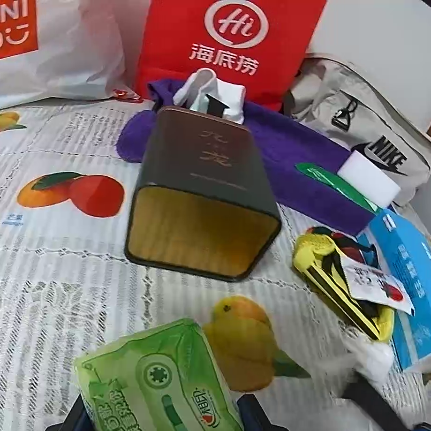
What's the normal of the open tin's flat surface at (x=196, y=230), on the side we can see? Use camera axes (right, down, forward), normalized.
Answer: [0.03, 0.64, -0.76]
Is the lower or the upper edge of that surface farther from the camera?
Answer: Lower.
